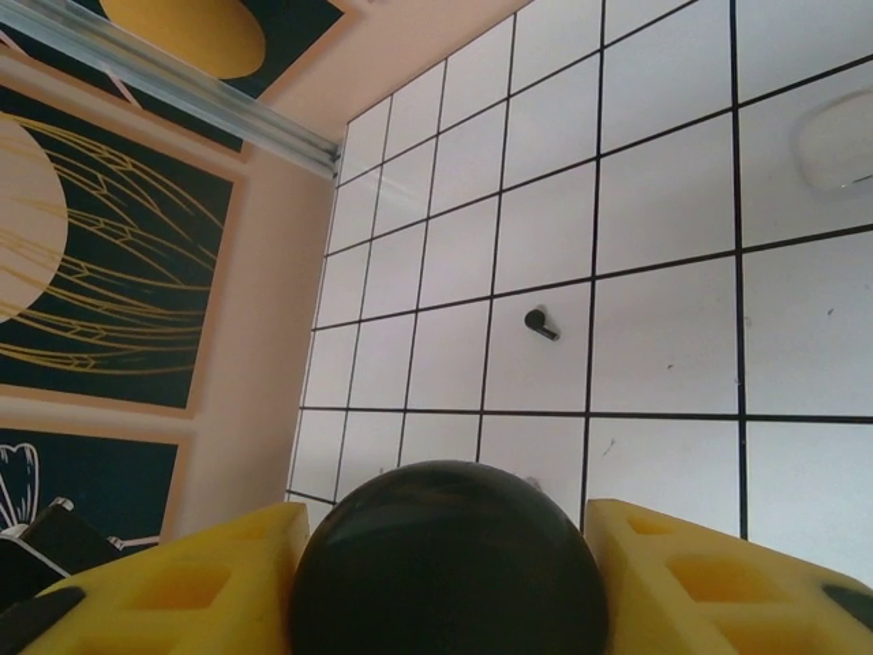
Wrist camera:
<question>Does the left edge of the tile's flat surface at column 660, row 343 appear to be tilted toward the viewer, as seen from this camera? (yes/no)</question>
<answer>no</answer>
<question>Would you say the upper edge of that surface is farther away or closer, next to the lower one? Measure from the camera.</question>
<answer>farther away</answer>
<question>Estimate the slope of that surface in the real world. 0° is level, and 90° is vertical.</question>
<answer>0°</answer>
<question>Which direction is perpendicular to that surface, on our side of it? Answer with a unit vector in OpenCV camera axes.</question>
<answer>[-0.73, -0.23, -0.65]</answer>
